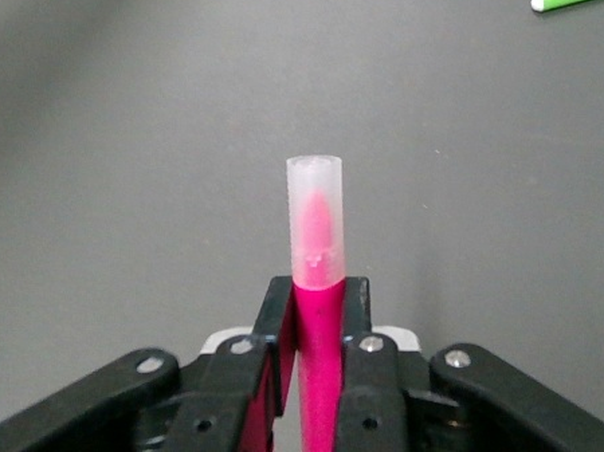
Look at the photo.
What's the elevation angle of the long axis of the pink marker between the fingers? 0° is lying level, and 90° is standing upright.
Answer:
50 degrees.
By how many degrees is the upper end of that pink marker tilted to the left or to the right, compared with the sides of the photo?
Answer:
Left by 1 degree.
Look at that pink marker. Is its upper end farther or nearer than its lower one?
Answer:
Nearer.
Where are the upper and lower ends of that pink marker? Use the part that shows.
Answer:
316,155 and 322,451
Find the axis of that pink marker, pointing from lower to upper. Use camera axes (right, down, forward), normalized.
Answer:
[-0.03, -0.94, -0.34]
